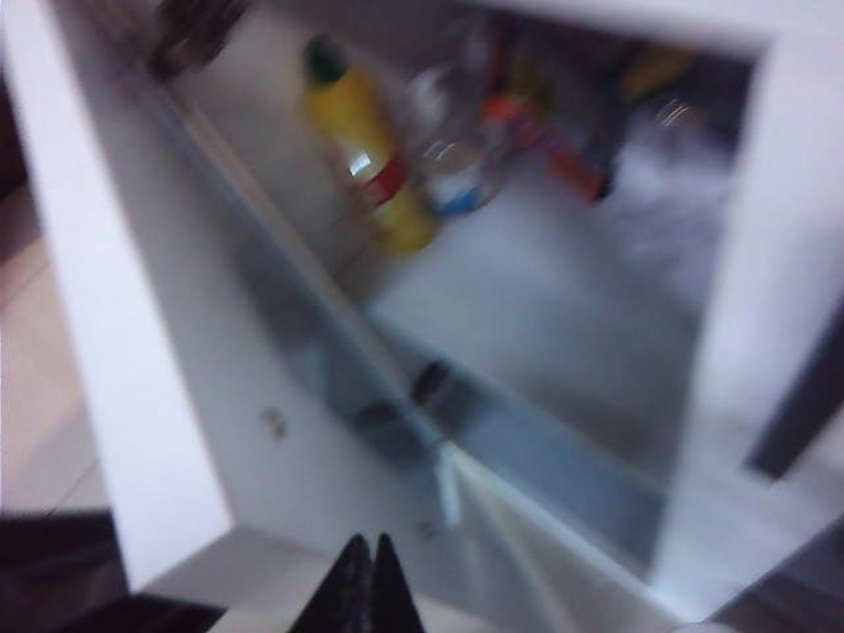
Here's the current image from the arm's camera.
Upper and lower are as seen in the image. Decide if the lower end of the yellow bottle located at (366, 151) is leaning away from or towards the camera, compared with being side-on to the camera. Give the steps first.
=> Ends: lower (413, 251); upper (314, 38)
Axis, upper to lower (right, down, forward): x=0.28, y=0.55, z=0.79
Result: Away
